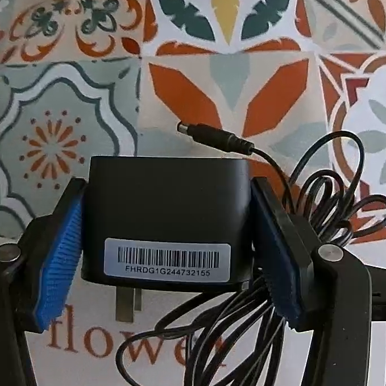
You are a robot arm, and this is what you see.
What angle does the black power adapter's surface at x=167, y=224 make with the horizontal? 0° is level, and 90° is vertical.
5°
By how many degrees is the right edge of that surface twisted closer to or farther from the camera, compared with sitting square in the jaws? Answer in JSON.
{"direction": "closer", "degrees": 5}
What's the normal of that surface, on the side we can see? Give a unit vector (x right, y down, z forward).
[-0.01, -0.08, -1.00]
